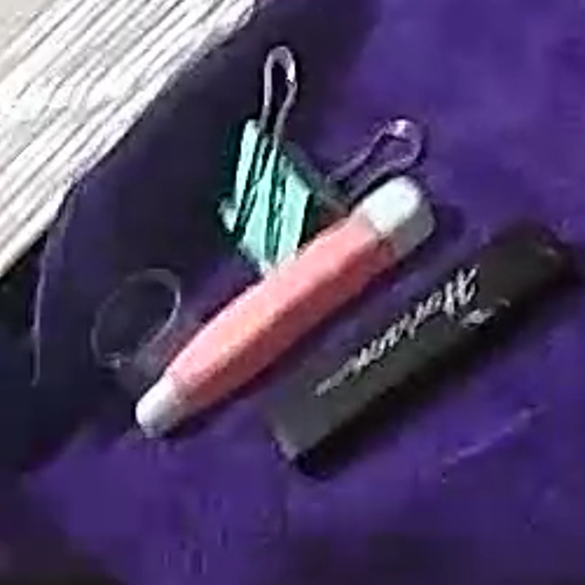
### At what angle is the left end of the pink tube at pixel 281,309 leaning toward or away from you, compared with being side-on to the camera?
away from me by 1°

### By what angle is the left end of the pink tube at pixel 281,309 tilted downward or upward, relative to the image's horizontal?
downward by 38°

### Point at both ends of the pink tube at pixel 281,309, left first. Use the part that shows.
140,424 and 428,198

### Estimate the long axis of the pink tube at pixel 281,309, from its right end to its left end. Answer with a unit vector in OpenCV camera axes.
(-0.81, 0.58, 0.00)

